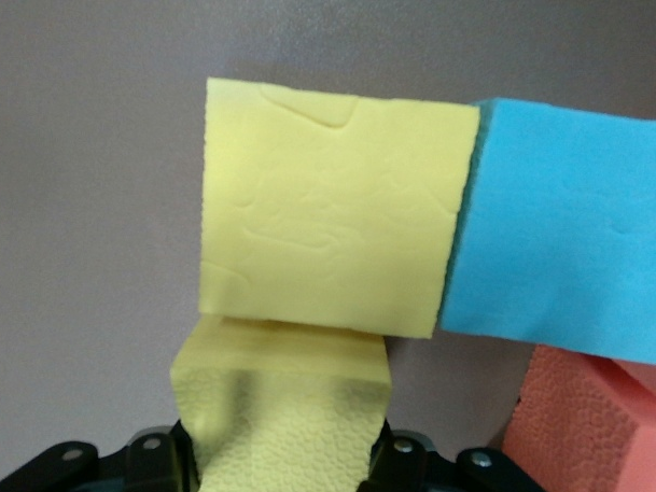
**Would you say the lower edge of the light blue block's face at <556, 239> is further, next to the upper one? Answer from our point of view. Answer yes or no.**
Yes

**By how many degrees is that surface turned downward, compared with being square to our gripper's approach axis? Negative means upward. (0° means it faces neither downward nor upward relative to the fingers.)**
11

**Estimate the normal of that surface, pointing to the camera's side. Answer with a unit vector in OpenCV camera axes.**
[-0.03, 0.24, -0.97]

